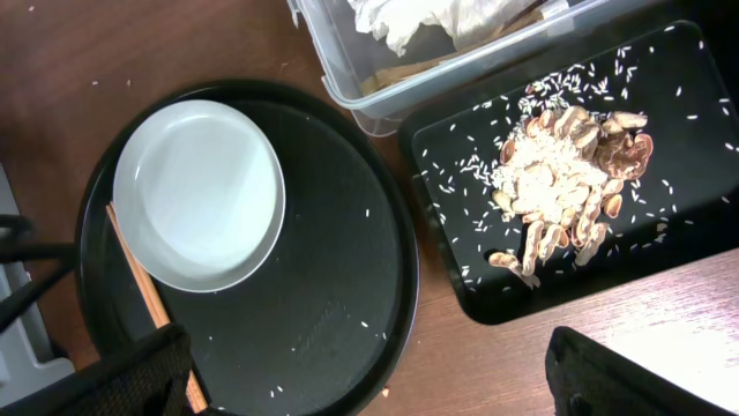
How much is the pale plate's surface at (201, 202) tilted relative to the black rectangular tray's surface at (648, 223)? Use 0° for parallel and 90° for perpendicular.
1 degree.
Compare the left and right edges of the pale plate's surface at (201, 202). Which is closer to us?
Right.
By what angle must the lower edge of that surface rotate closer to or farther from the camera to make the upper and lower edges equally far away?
Turn it closer to the camera by 2 degrees.
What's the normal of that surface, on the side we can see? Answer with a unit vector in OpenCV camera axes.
[-0.18, 0.04, -0.98]
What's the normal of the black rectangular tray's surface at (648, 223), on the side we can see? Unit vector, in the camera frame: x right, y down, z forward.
[-0.17, 0.02, -0.99]
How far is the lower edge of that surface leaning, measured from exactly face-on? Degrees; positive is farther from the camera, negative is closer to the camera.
3
